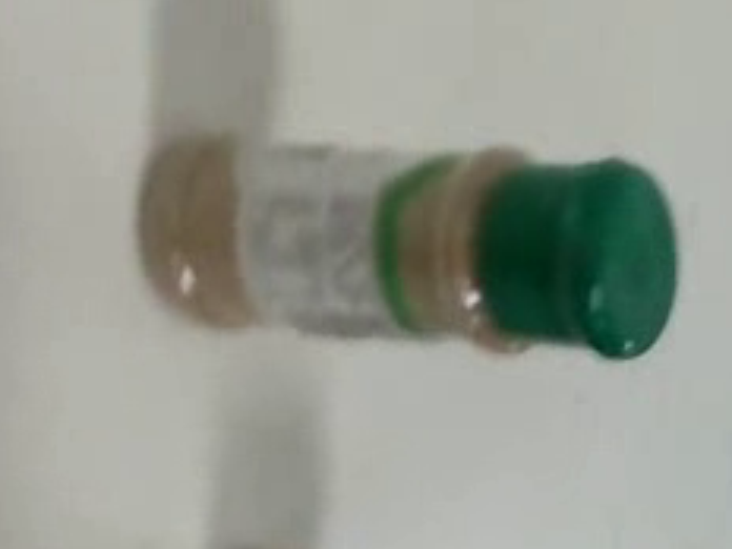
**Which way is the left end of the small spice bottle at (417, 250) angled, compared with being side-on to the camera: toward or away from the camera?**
Away from the camera

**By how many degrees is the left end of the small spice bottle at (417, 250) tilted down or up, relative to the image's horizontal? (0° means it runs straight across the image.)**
Up by 4 degrees

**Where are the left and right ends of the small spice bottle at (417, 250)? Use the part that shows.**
(140, 229) and (676, 269)

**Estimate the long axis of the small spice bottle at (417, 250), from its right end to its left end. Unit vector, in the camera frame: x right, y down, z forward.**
[-0.81, -0.04, 0.58]

